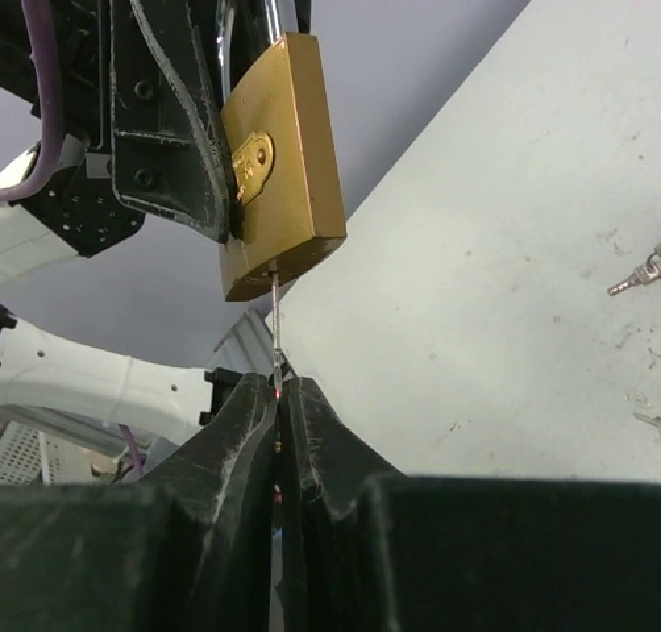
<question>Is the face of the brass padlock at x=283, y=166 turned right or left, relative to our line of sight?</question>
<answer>Left</answer>
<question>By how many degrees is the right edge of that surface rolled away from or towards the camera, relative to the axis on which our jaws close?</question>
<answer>56° towards the camera</answer>
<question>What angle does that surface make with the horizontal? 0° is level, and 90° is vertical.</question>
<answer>29°</answer>
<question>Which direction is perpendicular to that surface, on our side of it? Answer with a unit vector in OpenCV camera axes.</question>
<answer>x=-0.79, y=0.03, z=-0.61</answer>
